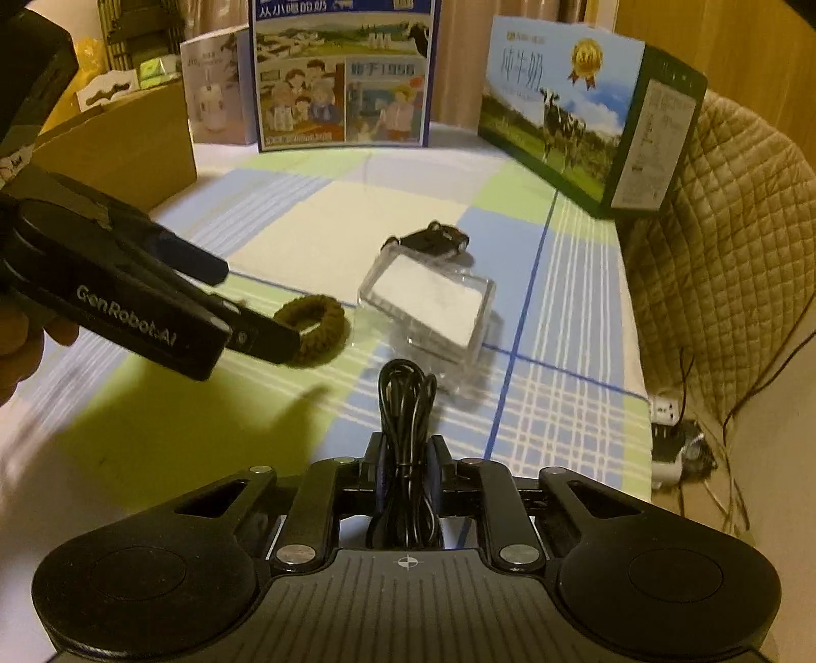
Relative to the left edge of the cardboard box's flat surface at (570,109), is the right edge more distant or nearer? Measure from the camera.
Nearer
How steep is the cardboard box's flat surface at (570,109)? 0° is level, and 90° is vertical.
90°
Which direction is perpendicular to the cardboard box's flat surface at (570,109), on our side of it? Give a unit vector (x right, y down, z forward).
[-0.94, 0.20, -0.28]
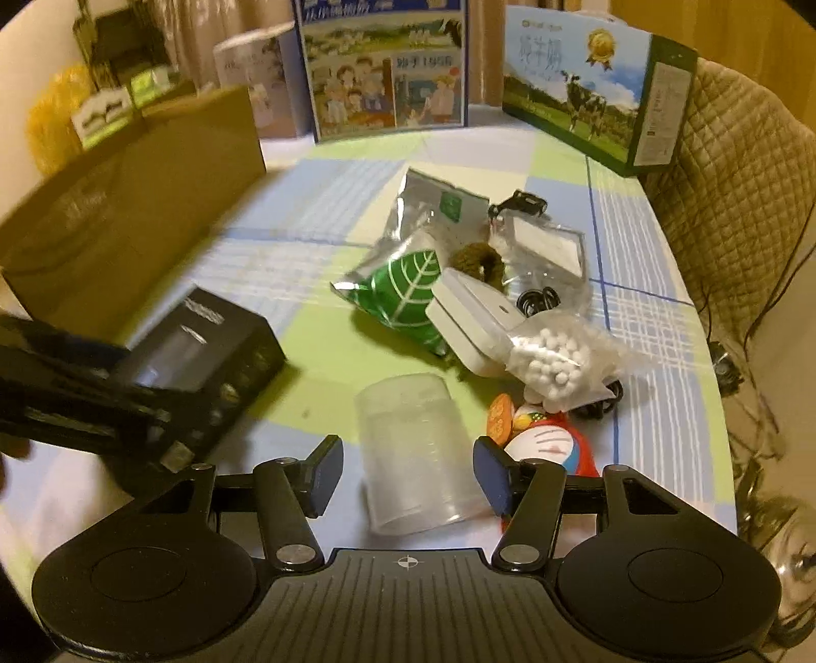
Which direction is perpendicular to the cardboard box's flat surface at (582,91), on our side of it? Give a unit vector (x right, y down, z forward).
[-0.91, 0.34, -0.24]
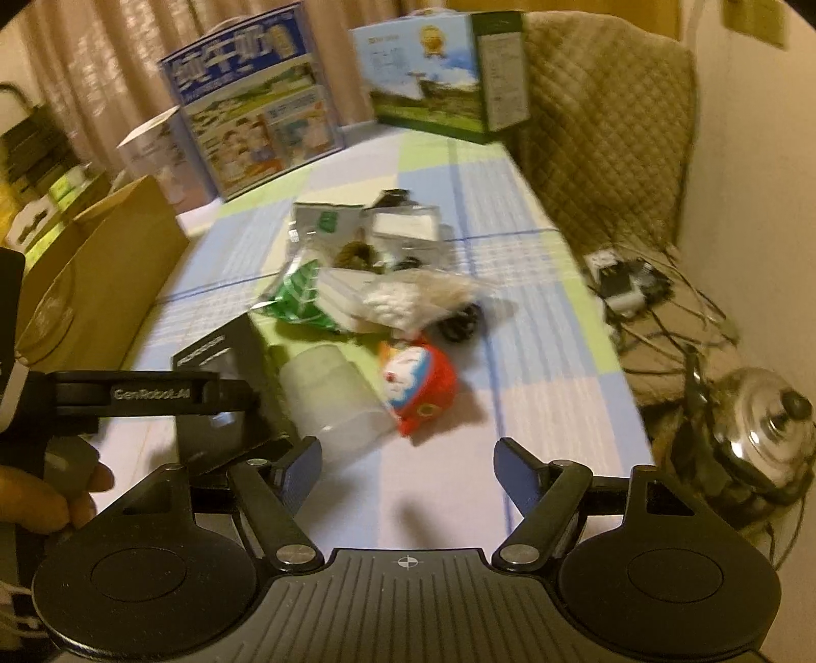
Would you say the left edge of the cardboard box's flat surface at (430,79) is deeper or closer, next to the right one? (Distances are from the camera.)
Deeper
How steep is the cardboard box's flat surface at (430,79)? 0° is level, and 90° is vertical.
90°
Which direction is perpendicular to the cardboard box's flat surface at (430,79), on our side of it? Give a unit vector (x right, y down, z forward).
[-0.75, 0.58, -0.33]
